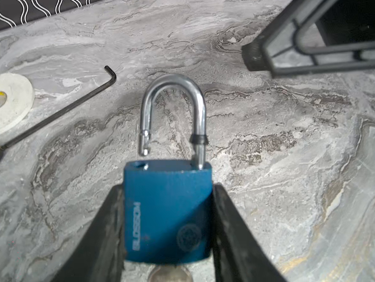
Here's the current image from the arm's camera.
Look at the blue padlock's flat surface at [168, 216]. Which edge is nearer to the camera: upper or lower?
the upper edge
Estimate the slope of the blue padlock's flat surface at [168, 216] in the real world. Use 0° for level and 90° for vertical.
35 degrees
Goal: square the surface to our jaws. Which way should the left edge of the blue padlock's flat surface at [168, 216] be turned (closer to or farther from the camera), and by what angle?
turn it 4 degrees farther from the camera
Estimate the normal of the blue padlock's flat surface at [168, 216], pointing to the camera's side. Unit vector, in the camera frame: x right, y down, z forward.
(0.16, 0.13, -0.98)
